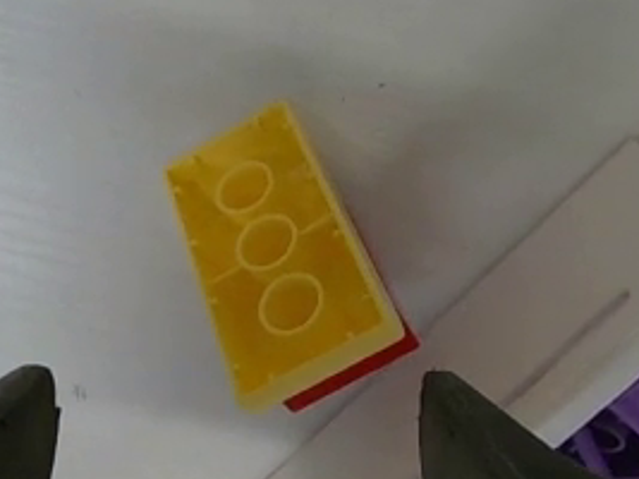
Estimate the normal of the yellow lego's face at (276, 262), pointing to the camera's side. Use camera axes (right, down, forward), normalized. x=-0.34, y=-0.53, z=-0.78
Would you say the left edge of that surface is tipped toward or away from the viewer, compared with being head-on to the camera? Away.
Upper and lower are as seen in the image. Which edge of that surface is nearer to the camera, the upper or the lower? Lower.
